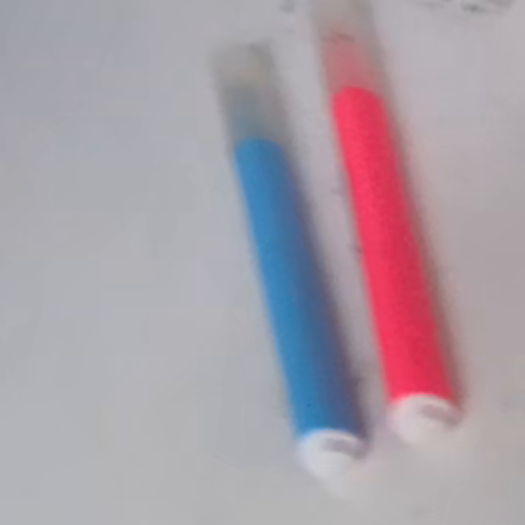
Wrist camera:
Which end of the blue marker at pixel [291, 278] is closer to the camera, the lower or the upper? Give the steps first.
Ends: upper [235, 47]; lower [339, 478]
Axis, lower to upper (right, down, forward): x=-0.14, y=-0.68, z=0.72
Result: lower

